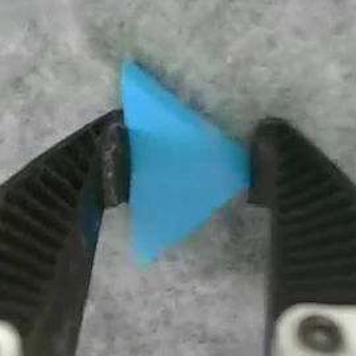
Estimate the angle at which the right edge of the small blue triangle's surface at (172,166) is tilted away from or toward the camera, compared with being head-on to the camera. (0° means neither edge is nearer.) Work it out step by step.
Normal (right, down, forward): (-0.08, 0.64, -0.77)
Result: Toward the camera by 6°

